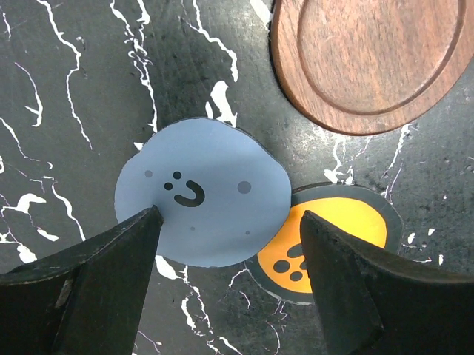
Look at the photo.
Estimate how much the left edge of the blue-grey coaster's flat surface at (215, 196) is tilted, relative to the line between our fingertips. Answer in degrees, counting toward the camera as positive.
2
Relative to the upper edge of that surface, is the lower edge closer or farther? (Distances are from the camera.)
Farther.
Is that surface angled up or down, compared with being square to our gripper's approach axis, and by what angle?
26° up.
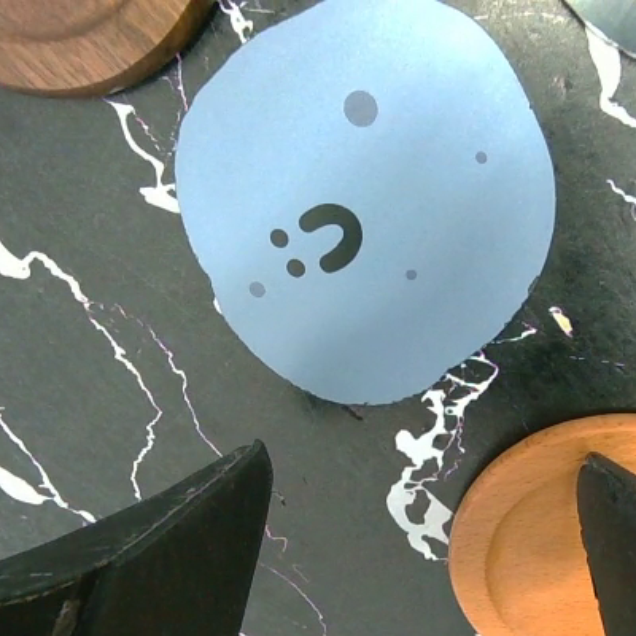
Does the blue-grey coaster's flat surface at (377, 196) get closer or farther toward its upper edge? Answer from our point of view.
Closer.
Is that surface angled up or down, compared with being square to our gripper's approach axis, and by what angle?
25° up.
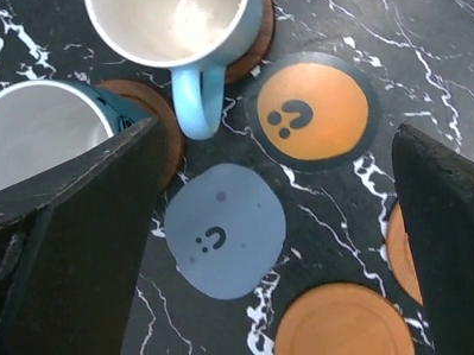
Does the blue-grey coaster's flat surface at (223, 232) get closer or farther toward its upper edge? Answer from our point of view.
Closer.
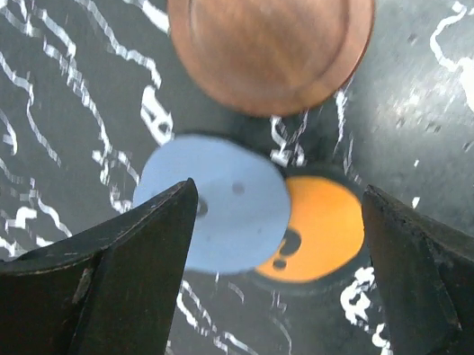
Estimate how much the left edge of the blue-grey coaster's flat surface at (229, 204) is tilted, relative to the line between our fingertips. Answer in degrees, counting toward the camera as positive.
-6
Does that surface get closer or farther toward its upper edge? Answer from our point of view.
Closer.
